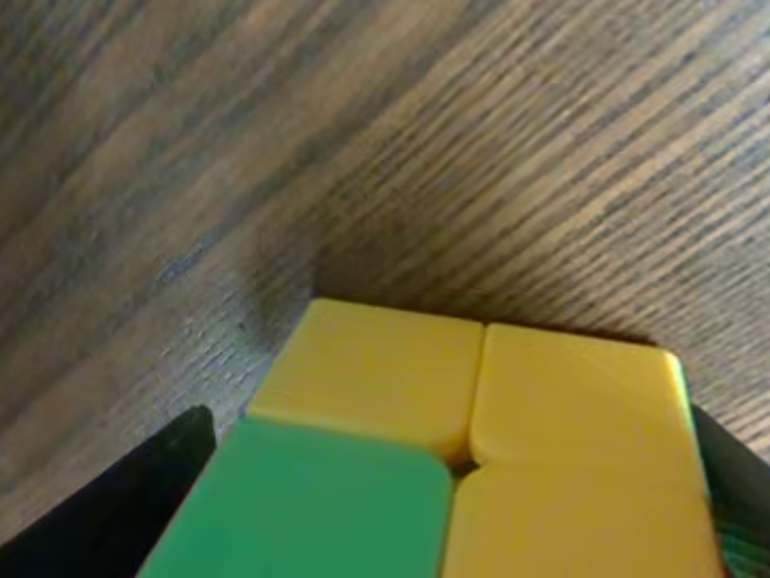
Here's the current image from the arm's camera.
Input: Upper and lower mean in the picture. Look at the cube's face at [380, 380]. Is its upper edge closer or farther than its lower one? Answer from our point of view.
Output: farther
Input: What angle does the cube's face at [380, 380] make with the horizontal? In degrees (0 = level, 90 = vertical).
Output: 88°
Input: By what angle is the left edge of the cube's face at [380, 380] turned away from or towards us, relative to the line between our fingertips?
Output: 4° towards us
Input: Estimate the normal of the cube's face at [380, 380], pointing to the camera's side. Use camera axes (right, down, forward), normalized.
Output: (0.06, -0.87, -0.49)
